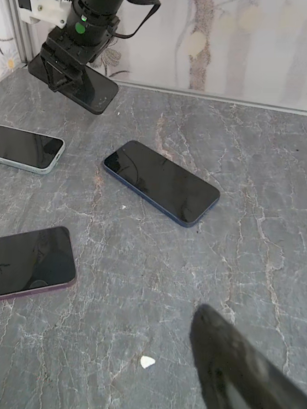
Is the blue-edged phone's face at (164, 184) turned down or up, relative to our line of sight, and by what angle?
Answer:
up by 43°
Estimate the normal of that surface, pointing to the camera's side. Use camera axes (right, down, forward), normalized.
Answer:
[0.06, -0.64, -0.77]
